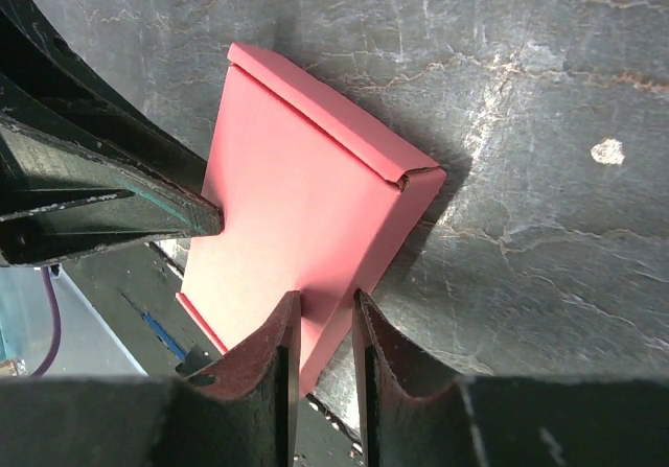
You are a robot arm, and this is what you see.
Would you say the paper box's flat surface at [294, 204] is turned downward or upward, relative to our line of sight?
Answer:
Downward.
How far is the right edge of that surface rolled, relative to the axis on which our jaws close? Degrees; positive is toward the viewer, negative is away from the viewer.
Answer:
41
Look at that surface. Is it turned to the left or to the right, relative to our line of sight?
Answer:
To the left.
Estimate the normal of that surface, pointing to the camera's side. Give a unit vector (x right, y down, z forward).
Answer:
x=-0.64, y=0.21, z=-0.73
